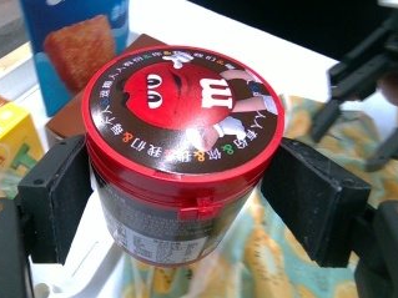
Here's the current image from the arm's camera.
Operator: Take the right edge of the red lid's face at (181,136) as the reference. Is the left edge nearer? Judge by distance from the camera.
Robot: Yes.
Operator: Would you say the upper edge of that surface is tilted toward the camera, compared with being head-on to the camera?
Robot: No.
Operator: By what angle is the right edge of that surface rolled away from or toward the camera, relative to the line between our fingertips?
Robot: 2 degrees away.
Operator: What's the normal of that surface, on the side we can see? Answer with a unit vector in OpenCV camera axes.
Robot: x=0.19, y=-0.56, z=-0.81
